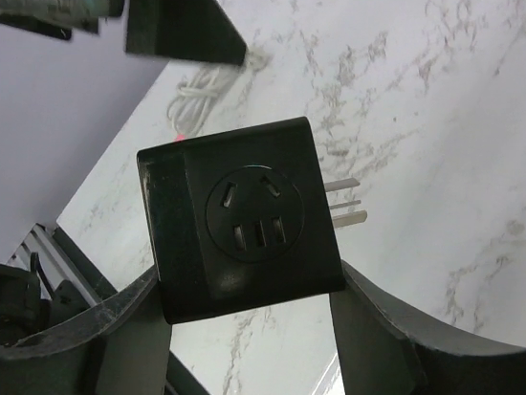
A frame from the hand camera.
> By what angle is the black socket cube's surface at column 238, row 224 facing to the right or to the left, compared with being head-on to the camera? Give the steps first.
Normal (right, down, forward): (-0.01, -0.17, -0.99)
Result: Left by 4 degrees
